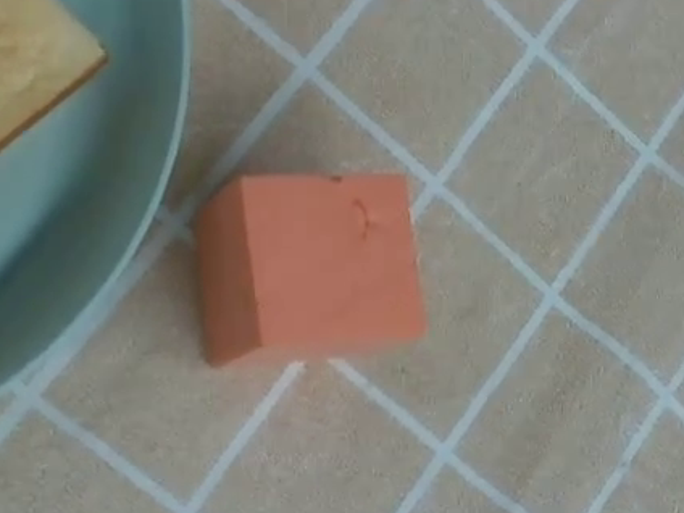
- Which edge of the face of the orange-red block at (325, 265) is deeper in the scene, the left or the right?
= the right edge
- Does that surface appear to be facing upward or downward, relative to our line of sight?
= upward
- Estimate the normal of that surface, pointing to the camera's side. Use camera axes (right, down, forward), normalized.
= [0.37, -0.18, -0.91]
